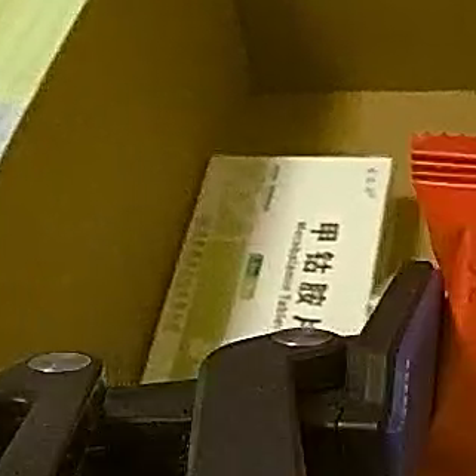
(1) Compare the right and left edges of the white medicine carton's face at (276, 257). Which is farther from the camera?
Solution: Left.
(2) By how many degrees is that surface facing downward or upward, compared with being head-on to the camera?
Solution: 43° up.
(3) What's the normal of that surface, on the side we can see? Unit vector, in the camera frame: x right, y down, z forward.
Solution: x=-0.21, y=-0.68, z=-0.70
